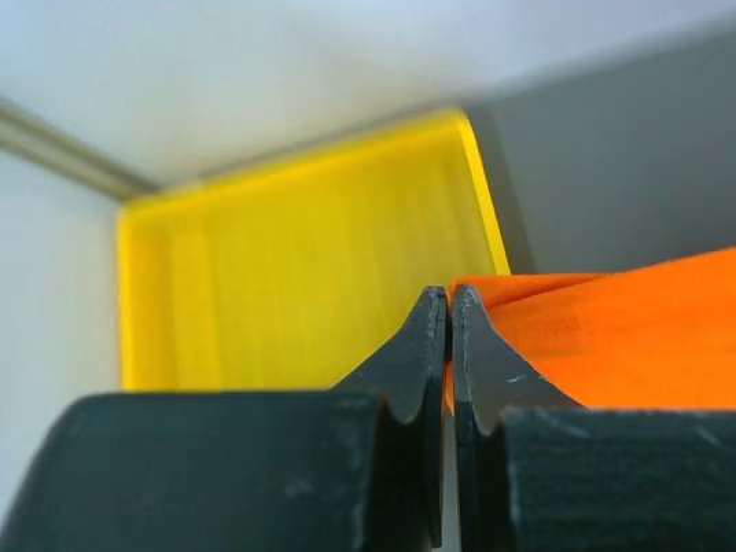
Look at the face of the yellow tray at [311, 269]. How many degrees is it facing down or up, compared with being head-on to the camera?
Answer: up by 11 degrees
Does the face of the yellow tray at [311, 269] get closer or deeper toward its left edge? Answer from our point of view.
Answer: deeper
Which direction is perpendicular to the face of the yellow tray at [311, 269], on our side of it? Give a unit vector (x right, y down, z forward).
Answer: x=-0.29, y=-0.17, z=-0.94
